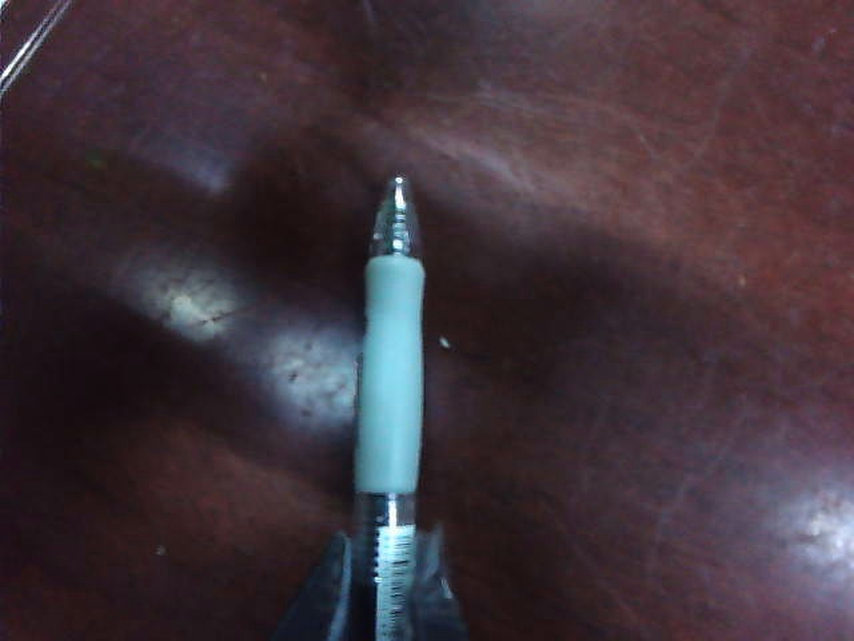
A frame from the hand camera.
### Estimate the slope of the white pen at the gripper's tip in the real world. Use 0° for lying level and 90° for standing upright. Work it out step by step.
Ends: upper (396, 176); lower (381, 640)
Axis, lower to upper (right, down, forward): x=0.02, y=-0.98, z=0.20
Up: x=0.00, y=-0.20, z=-0.98
Result: 0 deg

